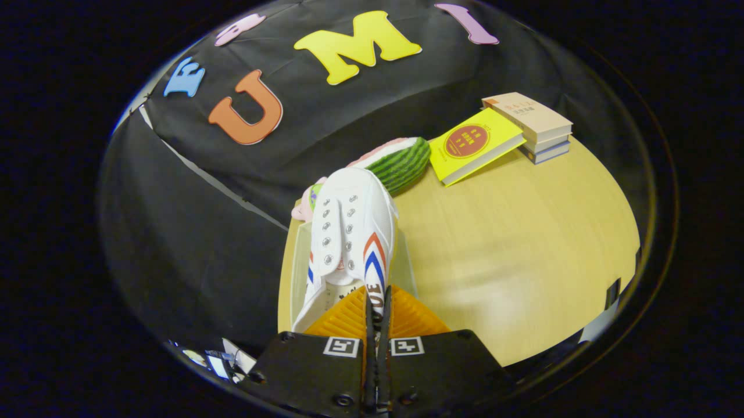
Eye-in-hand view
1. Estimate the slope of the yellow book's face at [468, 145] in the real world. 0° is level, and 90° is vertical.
22°
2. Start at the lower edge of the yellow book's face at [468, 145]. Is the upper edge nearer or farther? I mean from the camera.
farther
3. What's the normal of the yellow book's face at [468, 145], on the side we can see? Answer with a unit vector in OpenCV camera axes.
x=-0.75, y=-0.34, z=-0.57
